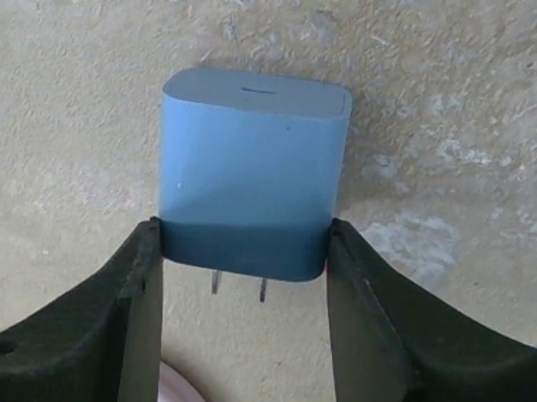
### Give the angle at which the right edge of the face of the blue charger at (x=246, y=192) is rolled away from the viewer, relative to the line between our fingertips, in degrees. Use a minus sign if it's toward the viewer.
-7

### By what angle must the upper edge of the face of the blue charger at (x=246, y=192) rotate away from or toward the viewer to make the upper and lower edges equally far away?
turn it 24 degrees away from the viewer

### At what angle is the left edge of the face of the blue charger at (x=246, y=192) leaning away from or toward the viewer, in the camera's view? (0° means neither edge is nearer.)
8 degrees away

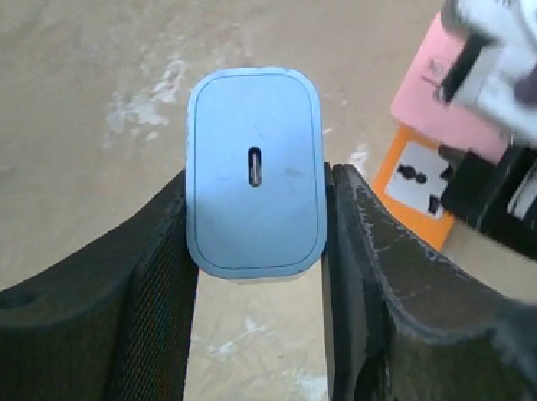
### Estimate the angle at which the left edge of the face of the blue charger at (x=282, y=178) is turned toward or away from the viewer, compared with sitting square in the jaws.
4 degrees toward

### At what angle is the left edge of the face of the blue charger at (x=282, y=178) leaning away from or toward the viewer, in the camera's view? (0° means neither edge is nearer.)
2 degrees toward

